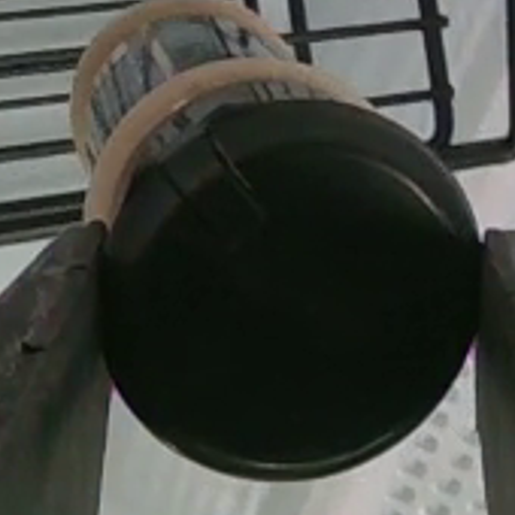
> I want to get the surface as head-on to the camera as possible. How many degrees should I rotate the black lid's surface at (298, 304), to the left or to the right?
turn it left by 9°
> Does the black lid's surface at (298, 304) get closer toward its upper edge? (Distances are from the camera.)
yes
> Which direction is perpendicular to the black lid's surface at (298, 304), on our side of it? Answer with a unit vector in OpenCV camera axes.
[0.11, 0.27, -0.96]
